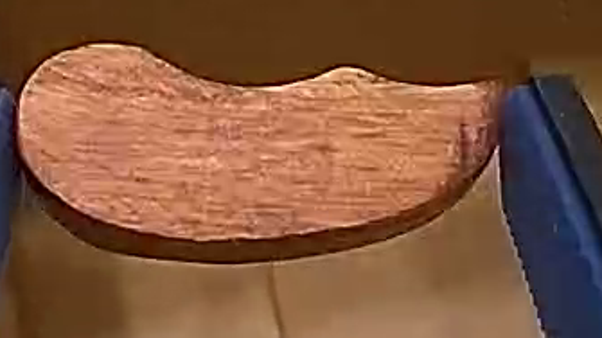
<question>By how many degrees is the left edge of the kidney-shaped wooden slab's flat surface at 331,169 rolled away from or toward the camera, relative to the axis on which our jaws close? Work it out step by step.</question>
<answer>Normal (right, down, forward): (0.13, -0.28, -0.95)
Line between the fingertips: (1.00, 0.00, 0.05)
Result: Toward the camera by 5 degrees.</answer>
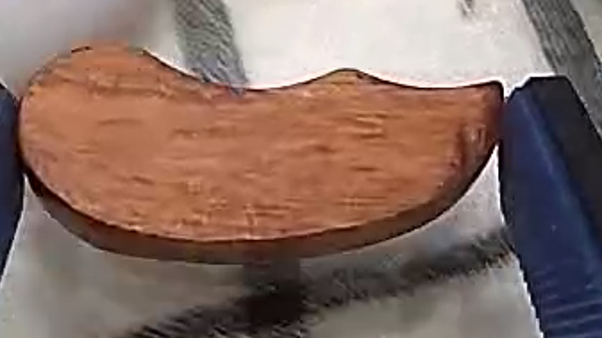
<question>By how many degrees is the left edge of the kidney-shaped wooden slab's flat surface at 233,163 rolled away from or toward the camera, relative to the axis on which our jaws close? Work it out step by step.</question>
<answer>Normal (right, down, forward): (0.16, -0.39, -0.91)
Line between the fingertips: (1.00, 0.00, 0.05)
Result: Toward the camera by 6 degrees.</answer>
